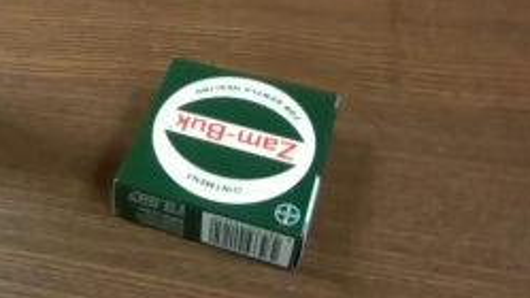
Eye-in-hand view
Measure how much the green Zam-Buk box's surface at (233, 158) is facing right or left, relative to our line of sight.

right by 4 degrees

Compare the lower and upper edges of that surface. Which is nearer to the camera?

lower

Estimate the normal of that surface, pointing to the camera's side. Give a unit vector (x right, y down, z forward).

x=0.09, y=-0.58, z=-0.81

